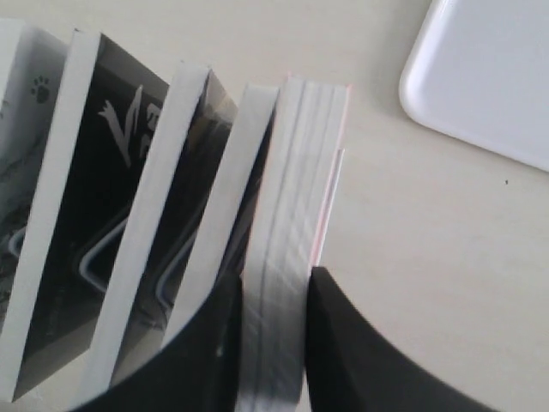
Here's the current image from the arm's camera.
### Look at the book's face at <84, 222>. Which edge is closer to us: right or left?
the left edge

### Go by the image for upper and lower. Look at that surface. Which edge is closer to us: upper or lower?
the upper edge

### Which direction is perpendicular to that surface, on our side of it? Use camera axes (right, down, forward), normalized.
[0.96, 0.27, -0.08]

